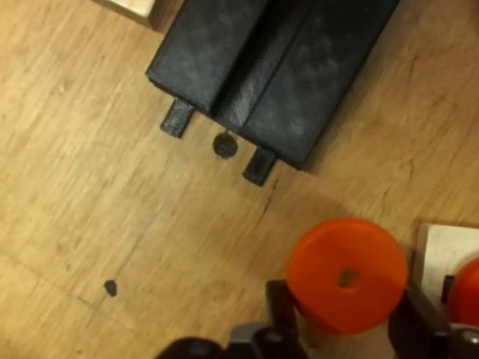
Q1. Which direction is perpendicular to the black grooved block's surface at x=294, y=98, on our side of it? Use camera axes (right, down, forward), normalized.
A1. x=-0.02, y=-0.02, z=-1.00

